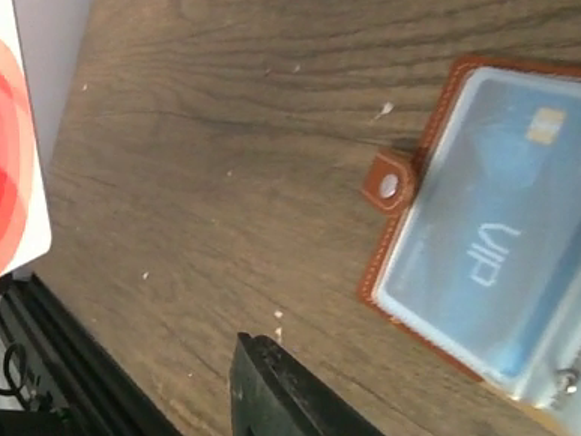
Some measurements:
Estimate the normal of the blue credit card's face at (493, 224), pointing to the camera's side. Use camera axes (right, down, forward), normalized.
x=-0.73, y=-0.16, z=-0.67
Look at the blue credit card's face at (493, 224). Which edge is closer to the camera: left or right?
Right
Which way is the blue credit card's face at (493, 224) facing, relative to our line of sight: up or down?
Up
